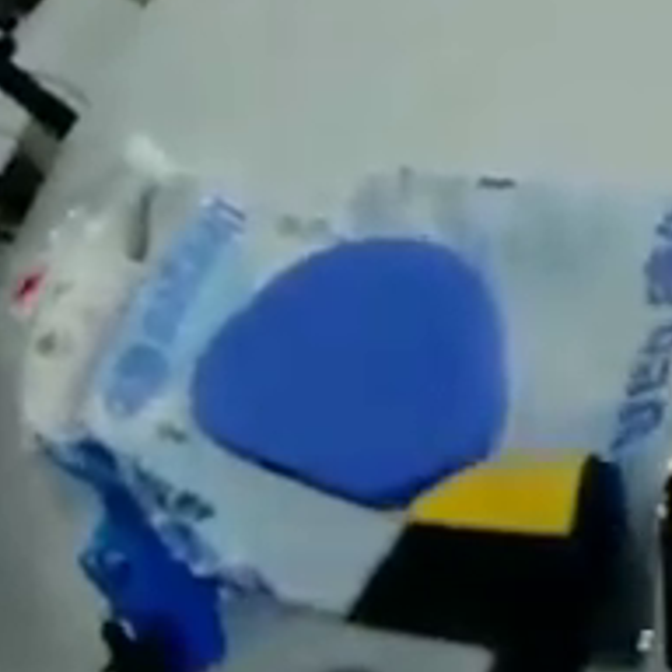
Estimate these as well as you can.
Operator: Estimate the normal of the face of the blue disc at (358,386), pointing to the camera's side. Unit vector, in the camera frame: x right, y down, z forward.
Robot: (-0.66, -0.49, -0.57)
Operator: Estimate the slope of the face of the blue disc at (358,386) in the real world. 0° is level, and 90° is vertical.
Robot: 7 degrees.
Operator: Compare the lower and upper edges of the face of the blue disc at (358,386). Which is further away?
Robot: Upper.
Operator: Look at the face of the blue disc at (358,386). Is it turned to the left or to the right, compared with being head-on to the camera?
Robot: Left.
